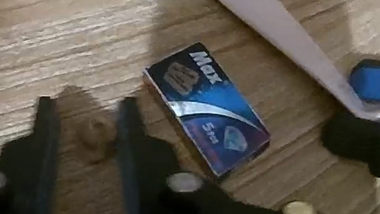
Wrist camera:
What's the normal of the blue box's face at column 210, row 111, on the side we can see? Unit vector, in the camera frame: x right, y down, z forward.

[0.26, -0.40, -0.88]

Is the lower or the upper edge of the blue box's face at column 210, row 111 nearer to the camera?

the lower edge

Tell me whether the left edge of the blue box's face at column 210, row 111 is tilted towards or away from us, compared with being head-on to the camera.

towards us

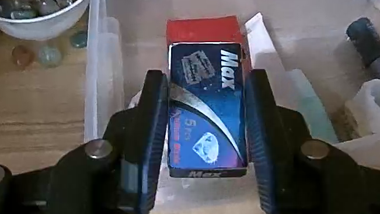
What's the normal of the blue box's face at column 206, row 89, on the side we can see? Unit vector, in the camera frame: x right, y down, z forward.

[0.03, -0.42, -0.91]

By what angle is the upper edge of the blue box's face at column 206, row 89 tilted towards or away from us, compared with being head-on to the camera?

away from us by 28°

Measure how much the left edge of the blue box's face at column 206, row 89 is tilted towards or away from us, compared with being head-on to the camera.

towards us by 4°

